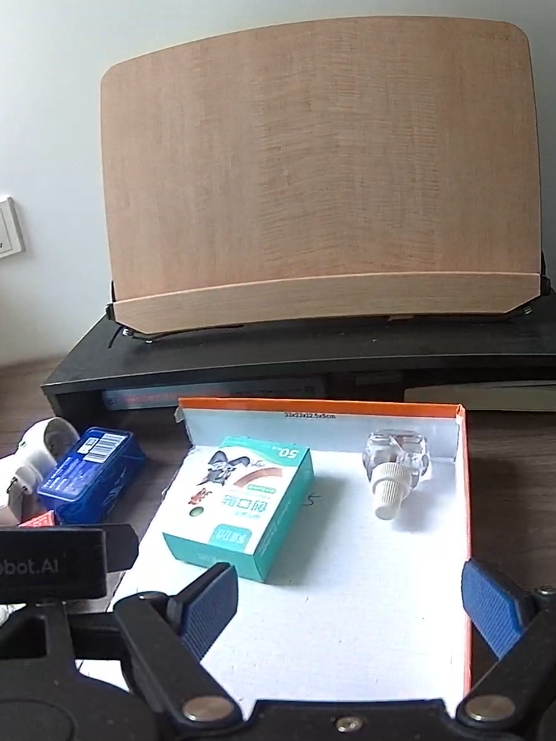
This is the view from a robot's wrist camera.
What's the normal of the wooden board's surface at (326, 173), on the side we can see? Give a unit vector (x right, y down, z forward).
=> (-0.19, 0.28, -0.94)
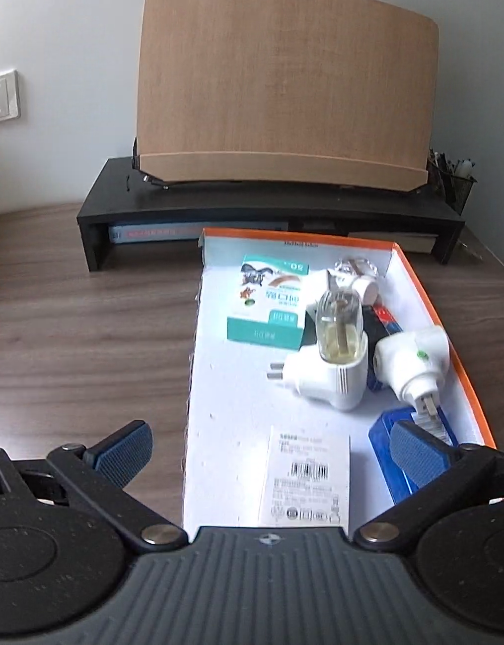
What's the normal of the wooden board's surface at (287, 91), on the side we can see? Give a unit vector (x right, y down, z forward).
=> (0.15, 0.48, -0.86)
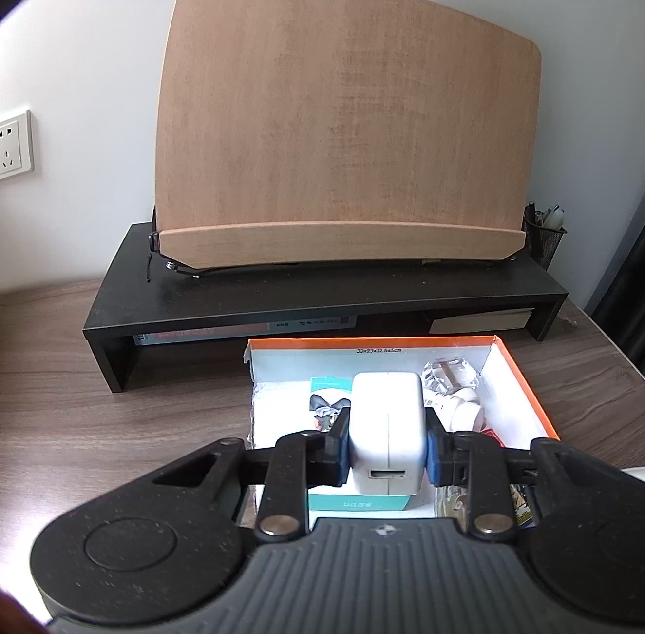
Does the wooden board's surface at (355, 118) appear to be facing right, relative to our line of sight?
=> Yes
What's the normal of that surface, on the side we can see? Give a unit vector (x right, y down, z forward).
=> (0.22, 0.40, -0.89)
